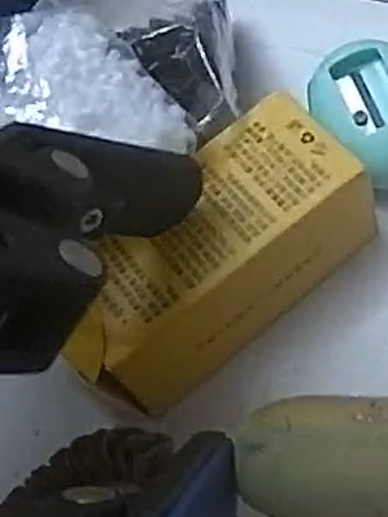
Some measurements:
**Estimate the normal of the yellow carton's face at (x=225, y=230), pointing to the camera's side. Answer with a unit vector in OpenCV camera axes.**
[-0.26, -0.47, -0.84]

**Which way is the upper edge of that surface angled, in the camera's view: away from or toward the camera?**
Away.

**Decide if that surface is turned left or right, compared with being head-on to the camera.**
Left.

